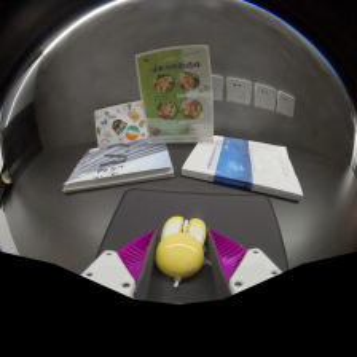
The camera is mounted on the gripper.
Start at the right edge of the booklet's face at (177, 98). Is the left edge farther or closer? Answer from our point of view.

Farther

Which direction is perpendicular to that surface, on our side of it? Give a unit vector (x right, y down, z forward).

(-0.14, 0.62, -0.77)

